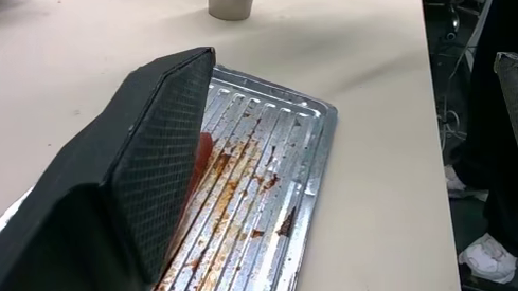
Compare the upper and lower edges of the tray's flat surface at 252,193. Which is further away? Upper.
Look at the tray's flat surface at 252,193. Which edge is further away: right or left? Right.
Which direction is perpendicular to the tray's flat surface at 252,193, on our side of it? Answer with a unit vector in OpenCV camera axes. [0.13, -0.72, -0.68]
